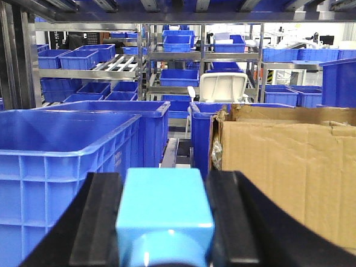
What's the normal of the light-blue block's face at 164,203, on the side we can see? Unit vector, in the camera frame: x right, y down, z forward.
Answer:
x=0.05, y=-0.91, z=-0.40
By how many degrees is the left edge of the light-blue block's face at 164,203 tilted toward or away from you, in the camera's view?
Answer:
Toward by 4 degrees.
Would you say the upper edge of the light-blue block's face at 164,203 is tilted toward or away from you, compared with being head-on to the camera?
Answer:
Away.
